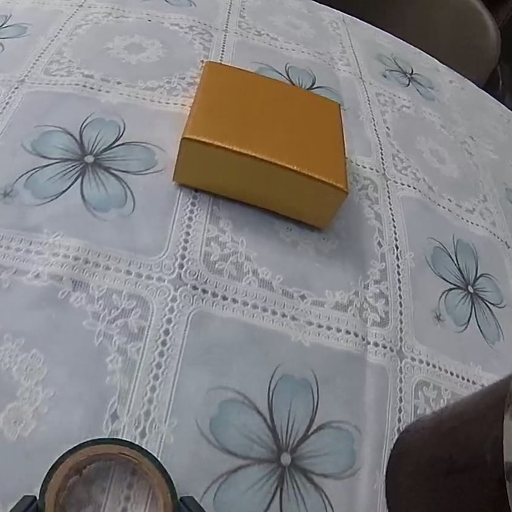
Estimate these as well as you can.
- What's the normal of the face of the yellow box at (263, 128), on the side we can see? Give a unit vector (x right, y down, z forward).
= x=0.31, y=-0.53, z=-0.78
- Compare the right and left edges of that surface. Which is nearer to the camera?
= left
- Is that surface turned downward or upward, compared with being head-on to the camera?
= up
